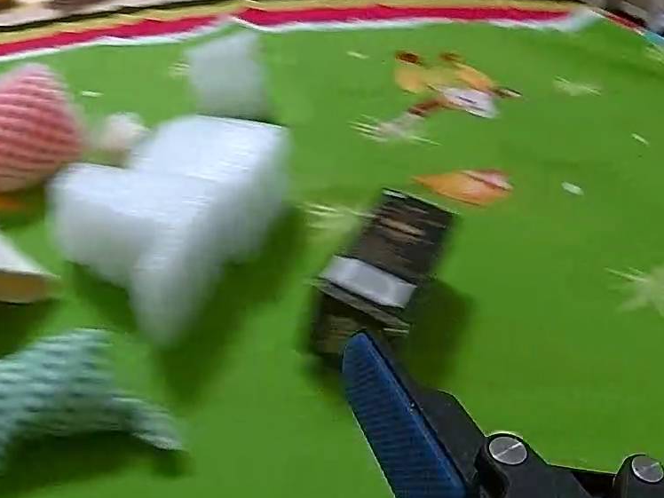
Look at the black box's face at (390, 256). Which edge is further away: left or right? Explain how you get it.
Normal (right, down, forward): [0.19, -0.76, -0.62]
Result: Right.
